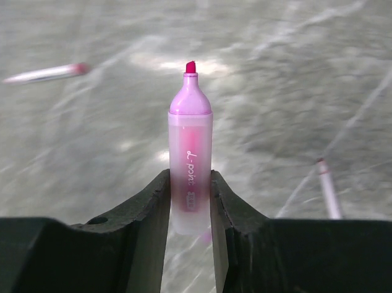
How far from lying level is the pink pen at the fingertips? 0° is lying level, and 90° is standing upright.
9°
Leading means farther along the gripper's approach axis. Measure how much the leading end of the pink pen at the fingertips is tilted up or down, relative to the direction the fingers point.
up by 59°
